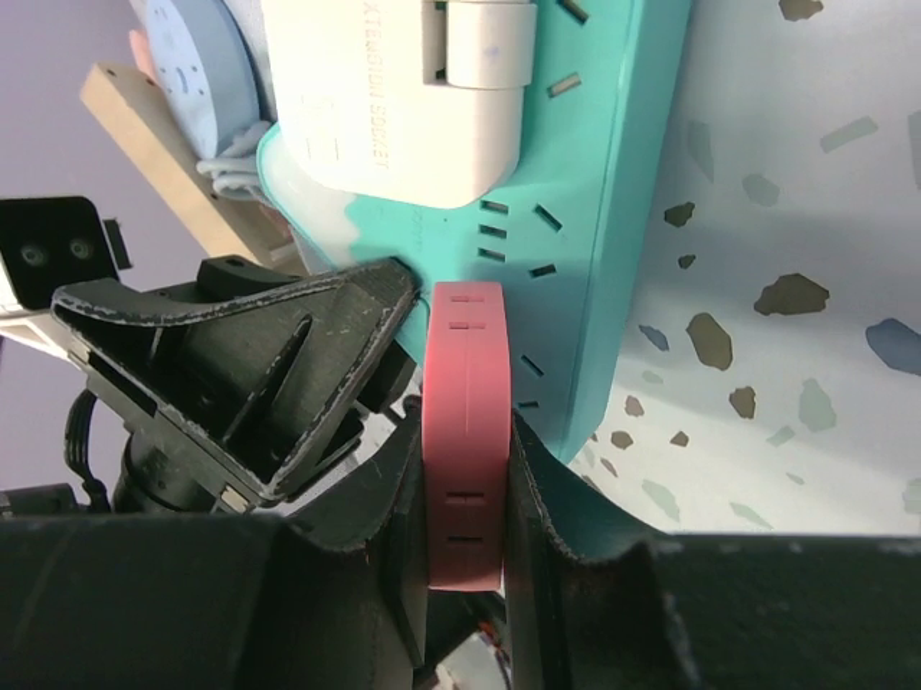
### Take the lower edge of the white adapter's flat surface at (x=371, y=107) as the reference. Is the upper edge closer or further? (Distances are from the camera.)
closer

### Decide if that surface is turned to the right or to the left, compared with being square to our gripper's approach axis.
left

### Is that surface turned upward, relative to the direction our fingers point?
yes

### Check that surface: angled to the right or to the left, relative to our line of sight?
left

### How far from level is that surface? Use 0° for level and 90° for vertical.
26 degrees

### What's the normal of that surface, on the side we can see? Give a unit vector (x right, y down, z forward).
x=-0.47, y=0.48, z=-0.74

